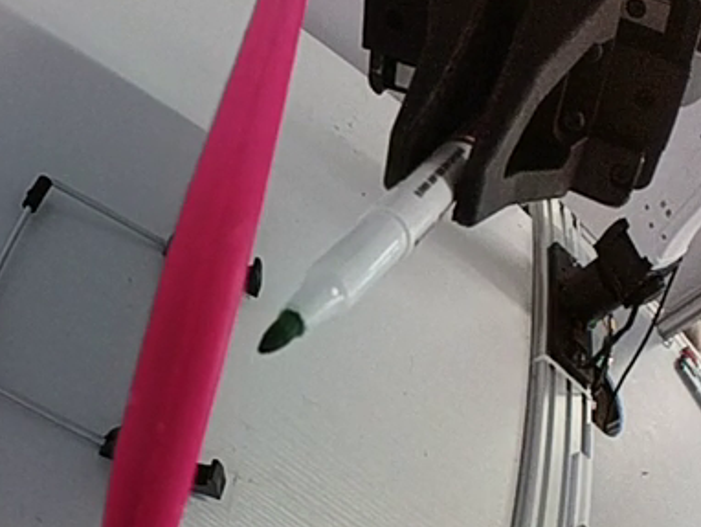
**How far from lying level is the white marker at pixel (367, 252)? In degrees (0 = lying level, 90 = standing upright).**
6°.

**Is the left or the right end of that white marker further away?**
Right.

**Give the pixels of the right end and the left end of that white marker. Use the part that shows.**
(470, 147) and (261, 353)

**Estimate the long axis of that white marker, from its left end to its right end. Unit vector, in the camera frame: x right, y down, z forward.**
(0.50, -0.47, 0.73)

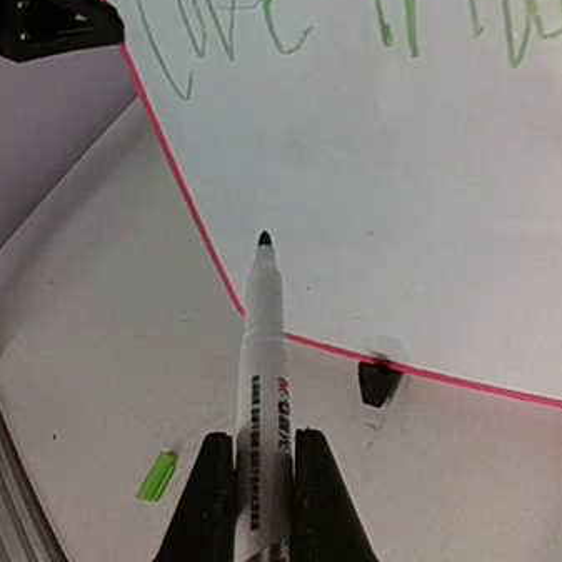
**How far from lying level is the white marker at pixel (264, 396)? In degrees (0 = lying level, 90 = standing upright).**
19°.

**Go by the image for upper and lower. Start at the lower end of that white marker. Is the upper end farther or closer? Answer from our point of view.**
Farther.

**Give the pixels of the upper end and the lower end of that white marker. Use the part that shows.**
(264, 232) and (265, 561)

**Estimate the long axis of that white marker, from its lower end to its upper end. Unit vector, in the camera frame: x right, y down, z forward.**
(-0.03, -0.57, 0.82)

